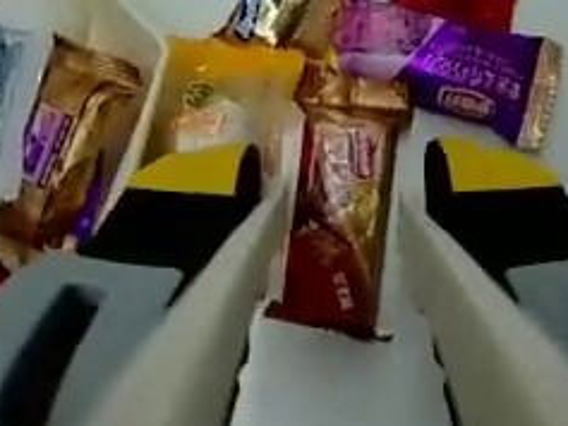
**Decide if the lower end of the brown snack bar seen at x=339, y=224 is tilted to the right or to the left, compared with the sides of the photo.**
To the left

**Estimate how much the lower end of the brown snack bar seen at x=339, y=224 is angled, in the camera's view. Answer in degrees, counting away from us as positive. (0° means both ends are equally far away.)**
-2

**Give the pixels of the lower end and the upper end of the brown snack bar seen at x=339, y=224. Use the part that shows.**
x=320, y=334 and x=356, y=111

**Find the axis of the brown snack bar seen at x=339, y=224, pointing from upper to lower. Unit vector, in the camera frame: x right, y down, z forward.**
[-0.18, 0.98, -0.03]

